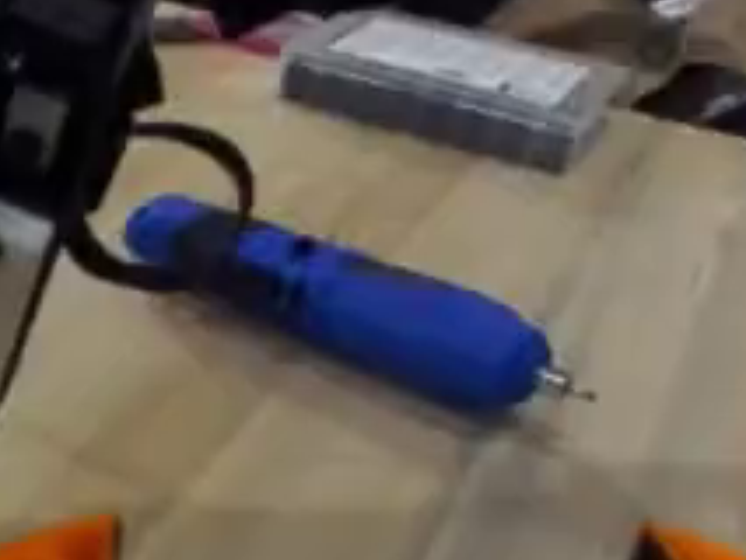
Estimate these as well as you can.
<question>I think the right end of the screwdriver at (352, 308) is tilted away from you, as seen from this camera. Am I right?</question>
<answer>No.</answer>
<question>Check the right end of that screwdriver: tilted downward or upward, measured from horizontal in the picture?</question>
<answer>Downward.</answer>
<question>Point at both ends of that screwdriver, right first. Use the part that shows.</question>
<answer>(590, 403) and (128, 219)</answer>
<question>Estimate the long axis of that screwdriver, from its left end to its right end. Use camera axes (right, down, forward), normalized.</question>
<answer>(0.87, 0.36, -0.34)</answer>
